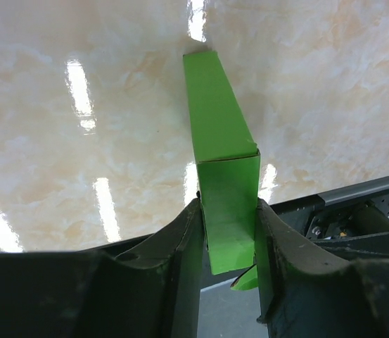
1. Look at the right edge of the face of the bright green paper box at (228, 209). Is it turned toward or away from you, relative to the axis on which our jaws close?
Away
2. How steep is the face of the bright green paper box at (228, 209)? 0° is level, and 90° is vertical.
9 degrees
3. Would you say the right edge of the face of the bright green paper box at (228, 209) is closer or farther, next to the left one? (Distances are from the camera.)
Farther
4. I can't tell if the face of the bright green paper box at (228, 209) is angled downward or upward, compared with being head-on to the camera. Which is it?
Down
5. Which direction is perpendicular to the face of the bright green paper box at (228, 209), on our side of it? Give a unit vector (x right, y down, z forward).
x=0.15, y=0.61, z=-0.78
